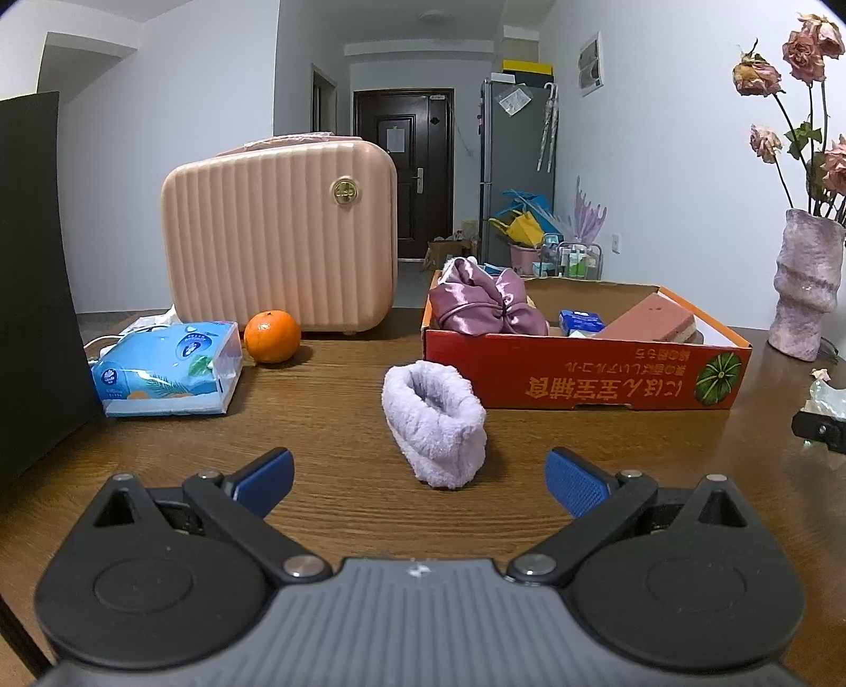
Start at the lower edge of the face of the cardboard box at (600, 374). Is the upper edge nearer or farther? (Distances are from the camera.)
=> Nearer
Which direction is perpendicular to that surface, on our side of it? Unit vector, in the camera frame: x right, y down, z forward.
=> [-0.08, 0.43, -0.90]
